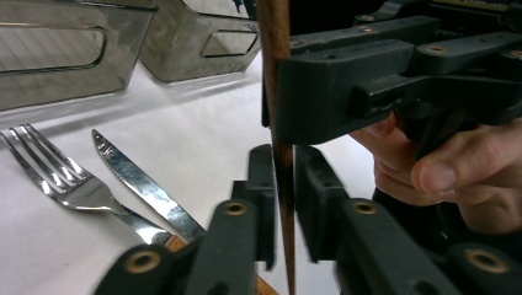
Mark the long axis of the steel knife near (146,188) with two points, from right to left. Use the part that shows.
(200,238) and (87,133)
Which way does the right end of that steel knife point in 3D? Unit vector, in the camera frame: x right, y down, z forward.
[0.74, 0.67, -0.01]
